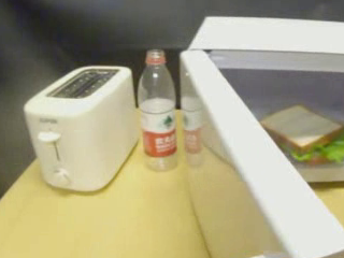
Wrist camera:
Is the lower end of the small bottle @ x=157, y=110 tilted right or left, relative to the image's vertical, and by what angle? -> 4° right.
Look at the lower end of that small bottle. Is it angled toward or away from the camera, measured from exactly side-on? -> Away from the camera.
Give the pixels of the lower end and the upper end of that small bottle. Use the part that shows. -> x=162, y=170 and x=155, y=49
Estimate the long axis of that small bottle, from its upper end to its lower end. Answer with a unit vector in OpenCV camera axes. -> [0.05, 0.95, 0.30]
